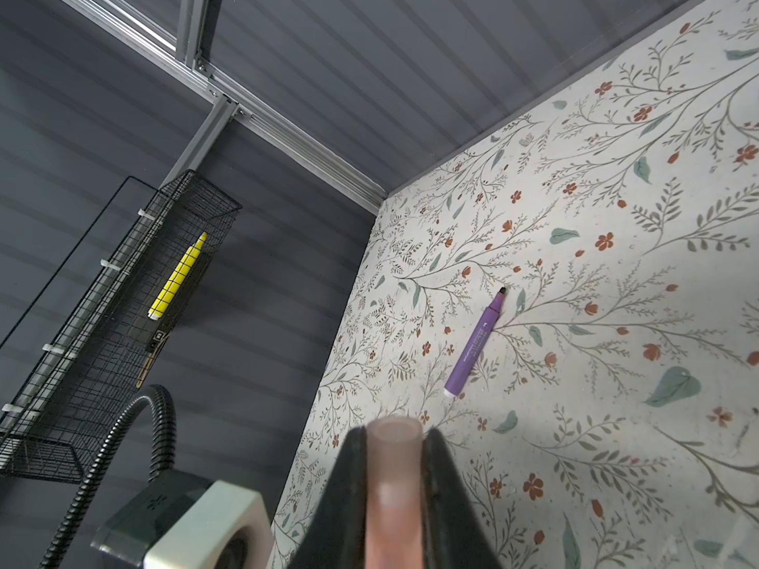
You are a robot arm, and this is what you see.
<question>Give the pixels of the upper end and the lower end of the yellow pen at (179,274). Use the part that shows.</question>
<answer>(205,232) and (151,319)</answer>
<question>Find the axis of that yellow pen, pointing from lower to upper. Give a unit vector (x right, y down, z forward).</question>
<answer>(0.33, -0.88, 0.34)</answer>
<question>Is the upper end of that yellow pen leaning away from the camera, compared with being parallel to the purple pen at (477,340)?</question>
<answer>Yes.</answer>
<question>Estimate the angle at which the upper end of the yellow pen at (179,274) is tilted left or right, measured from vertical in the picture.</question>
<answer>Right by 32 degrees.</answer>
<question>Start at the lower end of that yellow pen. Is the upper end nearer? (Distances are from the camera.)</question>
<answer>No.</answer>
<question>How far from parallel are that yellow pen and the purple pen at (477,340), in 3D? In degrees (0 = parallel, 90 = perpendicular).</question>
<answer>24 degrees.</answer>
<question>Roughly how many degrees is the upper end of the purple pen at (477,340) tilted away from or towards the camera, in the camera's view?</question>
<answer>Towards the camera by 2 degrees.</answer>
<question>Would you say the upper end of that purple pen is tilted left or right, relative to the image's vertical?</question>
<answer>Right.</answer>
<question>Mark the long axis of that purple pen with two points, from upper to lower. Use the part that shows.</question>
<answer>(505,288) and (448,395)</answer>
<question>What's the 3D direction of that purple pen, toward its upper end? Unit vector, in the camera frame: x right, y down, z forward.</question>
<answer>(0.51, -0.86, -0.04)</answer>
